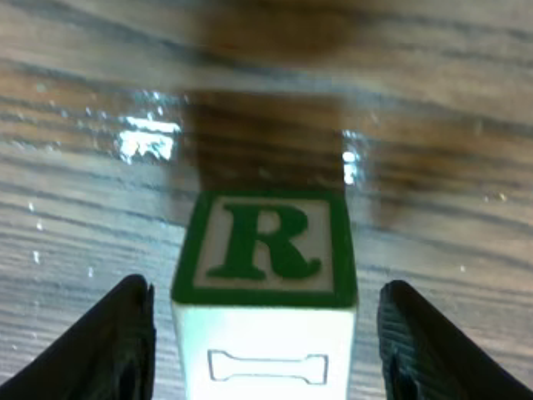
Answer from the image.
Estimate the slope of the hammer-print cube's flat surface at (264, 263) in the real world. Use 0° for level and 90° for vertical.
88 degrees
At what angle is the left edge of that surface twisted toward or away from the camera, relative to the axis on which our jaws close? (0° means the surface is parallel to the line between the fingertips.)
away from the camera by 1 degree
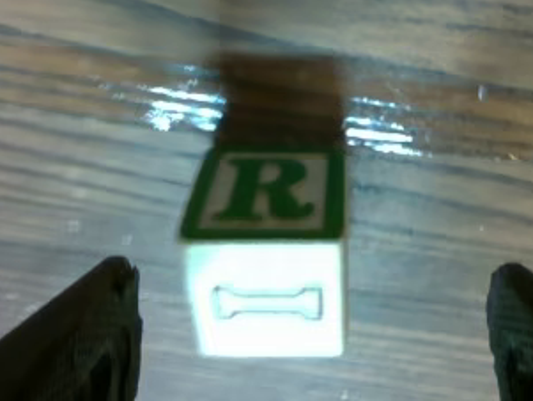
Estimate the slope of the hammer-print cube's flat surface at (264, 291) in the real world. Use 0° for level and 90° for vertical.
8 degrees
